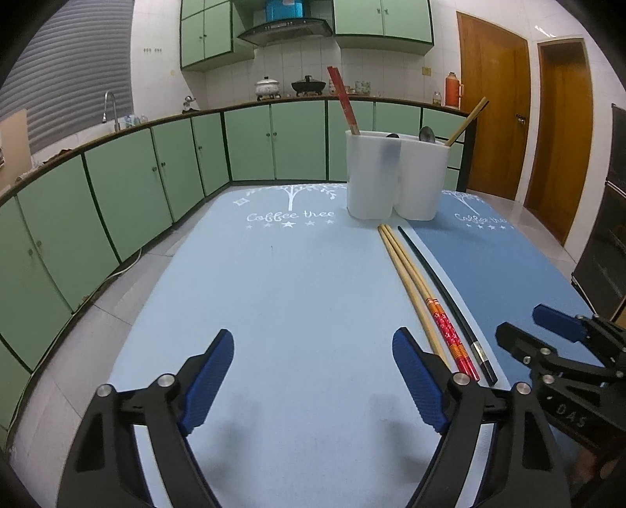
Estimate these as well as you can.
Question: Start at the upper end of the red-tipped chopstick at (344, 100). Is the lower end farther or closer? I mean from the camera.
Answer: Farther

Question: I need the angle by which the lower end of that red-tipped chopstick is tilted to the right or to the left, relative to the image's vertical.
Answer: 20 deg right

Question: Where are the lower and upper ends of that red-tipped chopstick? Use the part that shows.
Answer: (356, 135) and (331, 65)

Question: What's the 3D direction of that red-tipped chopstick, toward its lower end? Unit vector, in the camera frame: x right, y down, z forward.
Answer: x=0.35, y=0.55, z=0.76

